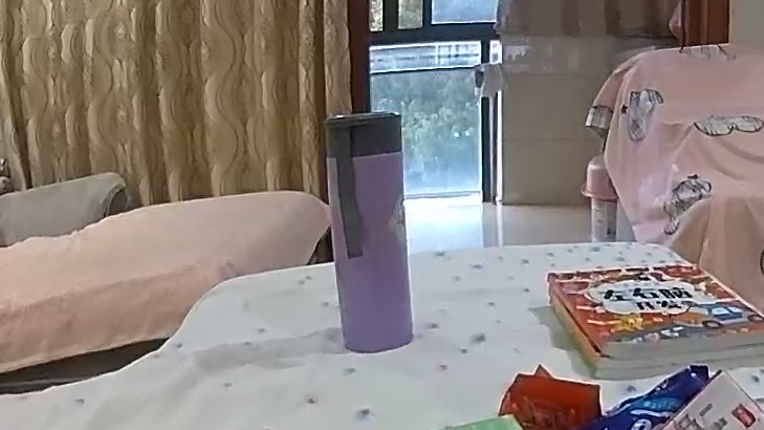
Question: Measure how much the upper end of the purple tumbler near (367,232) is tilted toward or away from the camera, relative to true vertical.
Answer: Toward by 2 degrees.

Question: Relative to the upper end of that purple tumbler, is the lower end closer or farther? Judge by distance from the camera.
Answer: Farther.

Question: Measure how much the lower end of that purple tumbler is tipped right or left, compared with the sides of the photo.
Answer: Right by 5 degrees.

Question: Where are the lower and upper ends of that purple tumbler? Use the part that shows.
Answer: (380,352) and (359,113)

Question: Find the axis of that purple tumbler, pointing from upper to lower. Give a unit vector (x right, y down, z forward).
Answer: x=0.09, y=0.97, z=0.22

